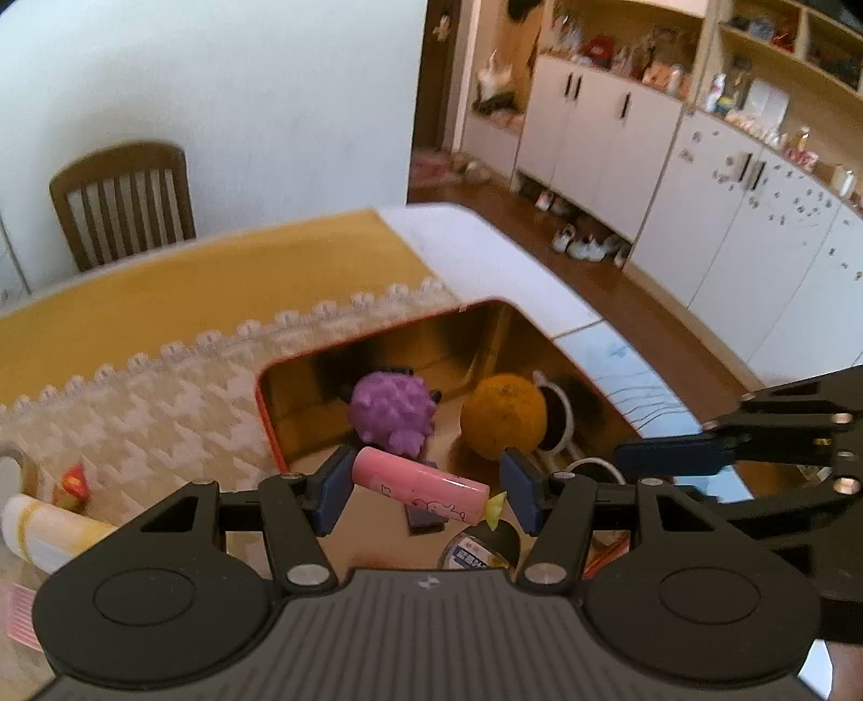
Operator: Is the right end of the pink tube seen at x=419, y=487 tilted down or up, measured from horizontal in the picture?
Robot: Down
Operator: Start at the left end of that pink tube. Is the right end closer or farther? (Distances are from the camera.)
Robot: Closer
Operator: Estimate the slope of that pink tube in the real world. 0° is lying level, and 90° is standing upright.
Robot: 7°
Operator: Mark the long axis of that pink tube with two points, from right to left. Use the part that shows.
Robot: x=485, y=509 and x=353, y=463
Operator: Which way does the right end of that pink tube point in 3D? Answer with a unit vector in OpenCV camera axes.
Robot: x=0.93, y=0.25, z=-0.26
